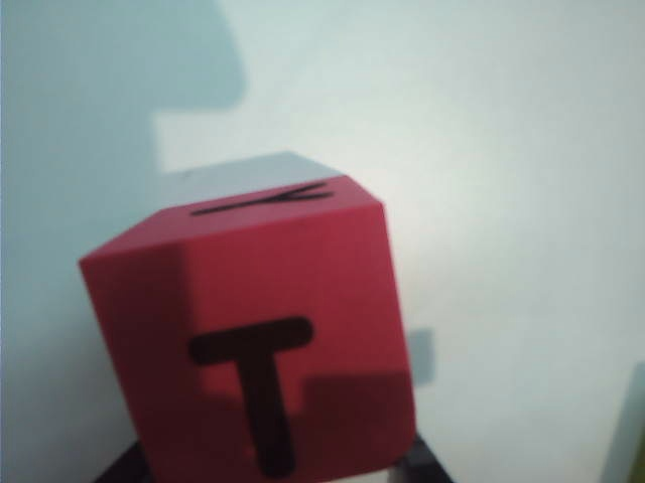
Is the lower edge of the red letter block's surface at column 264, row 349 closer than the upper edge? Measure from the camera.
no
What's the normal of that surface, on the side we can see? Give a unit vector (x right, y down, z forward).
(0.11, 0.26, -0.96)
